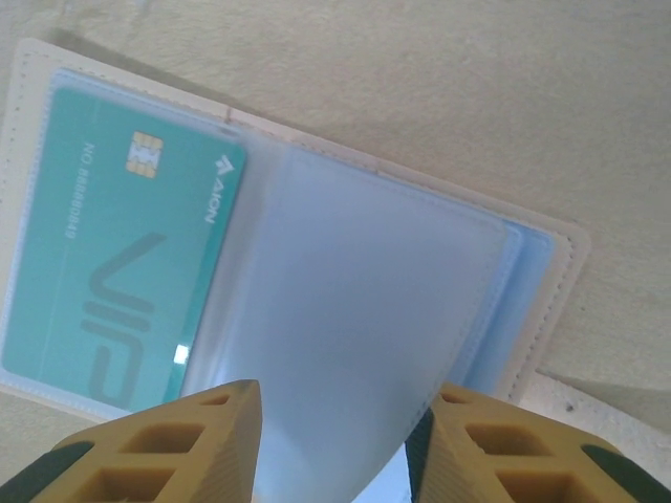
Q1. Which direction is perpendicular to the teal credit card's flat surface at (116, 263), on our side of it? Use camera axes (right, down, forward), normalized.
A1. [-0.09, 0.13, -0.99]

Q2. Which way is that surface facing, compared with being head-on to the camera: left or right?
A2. Left

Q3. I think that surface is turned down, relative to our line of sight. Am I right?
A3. Yep

